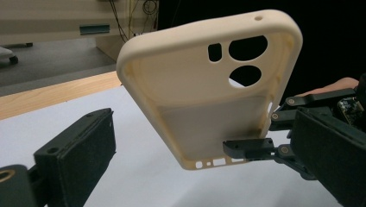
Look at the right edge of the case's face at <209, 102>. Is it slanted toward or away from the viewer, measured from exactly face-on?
away
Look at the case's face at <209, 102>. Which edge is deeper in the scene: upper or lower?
lower
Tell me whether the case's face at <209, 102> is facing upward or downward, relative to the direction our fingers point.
down
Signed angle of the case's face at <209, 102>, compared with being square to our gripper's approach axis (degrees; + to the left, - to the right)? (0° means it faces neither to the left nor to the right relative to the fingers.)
-5
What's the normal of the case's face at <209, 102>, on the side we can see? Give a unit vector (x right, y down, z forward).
x=0.07, y=0.79, z=-0.60
